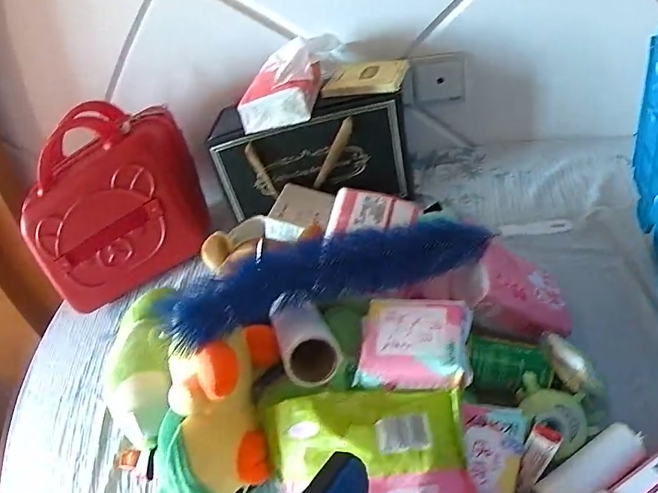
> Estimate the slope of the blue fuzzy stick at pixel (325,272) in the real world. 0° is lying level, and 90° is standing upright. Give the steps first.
Ends: left (163,321); right (492,233)
Axis, right to left (right, down, forward): x=-0.93, y=0.20, z=-0.30
Up: x=-0.28, y=-0.73, z=-0.63
Result: 18 degrees.
